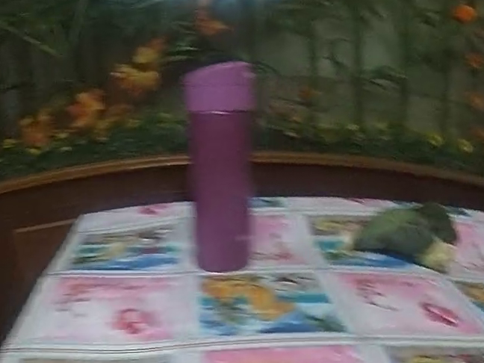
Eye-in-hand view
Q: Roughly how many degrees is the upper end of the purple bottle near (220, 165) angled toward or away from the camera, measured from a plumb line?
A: 0 degrees
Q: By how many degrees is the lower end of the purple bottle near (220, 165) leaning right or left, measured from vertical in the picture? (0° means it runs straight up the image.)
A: Right by 3 degrees
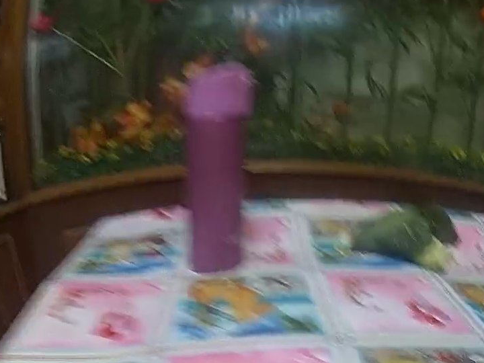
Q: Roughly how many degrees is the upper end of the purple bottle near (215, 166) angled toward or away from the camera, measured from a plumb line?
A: Toward by 2 degrees
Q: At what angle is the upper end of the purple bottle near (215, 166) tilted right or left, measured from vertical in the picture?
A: Right by 3 degrees
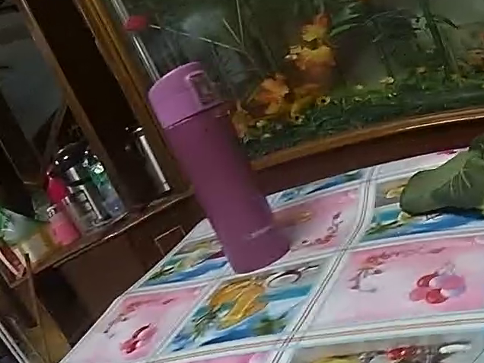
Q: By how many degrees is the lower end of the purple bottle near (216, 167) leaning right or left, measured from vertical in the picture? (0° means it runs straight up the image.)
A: Right by 26 degrees
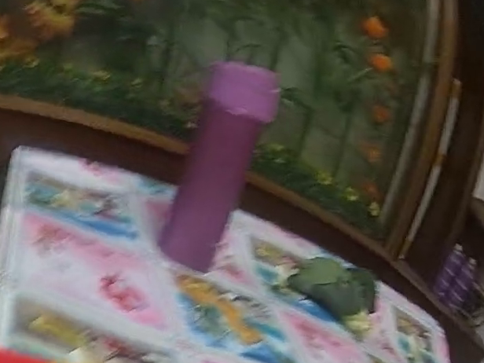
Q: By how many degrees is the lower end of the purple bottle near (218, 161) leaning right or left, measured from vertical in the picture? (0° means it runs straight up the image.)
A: Left by 17 degrees
